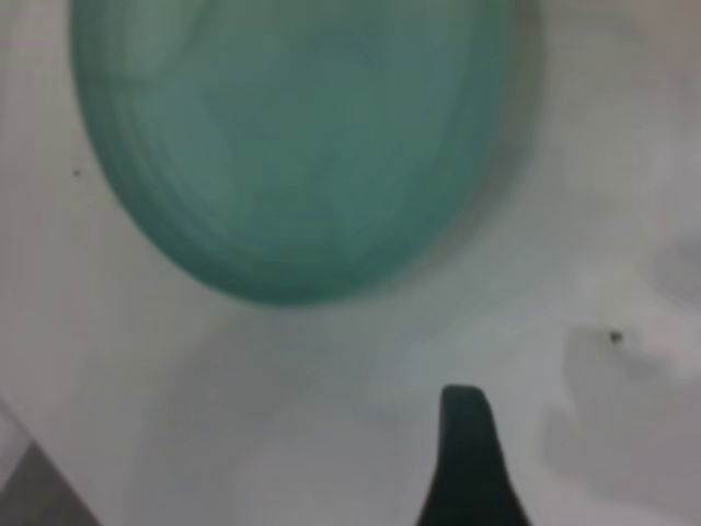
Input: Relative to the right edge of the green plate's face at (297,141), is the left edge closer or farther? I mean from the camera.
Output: farther
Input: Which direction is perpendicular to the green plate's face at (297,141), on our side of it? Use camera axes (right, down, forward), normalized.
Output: (-0.38, -0.05, -0.92)
